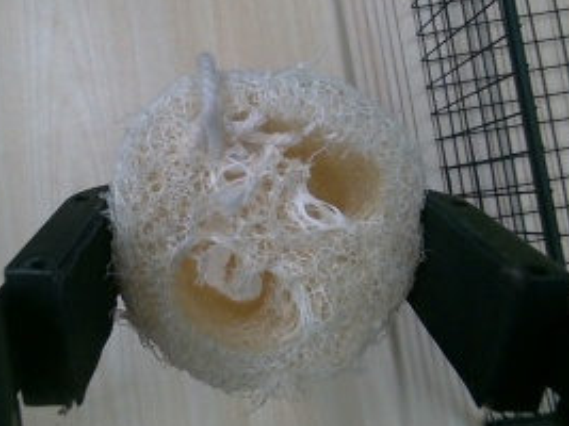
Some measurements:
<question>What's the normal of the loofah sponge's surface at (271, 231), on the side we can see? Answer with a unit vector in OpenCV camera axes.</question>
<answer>(0.22, 0.13, -0.97)</answer>
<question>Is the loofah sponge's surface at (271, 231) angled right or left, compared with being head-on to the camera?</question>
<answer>Right</answer>
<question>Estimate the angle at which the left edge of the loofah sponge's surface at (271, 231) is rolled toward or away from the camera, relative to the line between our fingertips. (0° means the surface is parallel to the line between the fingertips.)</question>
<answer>4 deg toward the camera</answer>
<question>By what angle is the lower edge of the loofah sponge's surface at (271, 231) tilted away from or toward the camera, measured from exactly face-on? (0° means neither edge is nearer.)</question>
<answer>10 deg away from the camera</answer>
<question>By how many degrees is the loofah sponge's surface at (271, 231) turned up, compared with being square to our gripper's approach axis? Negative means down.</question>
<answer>14</answer>
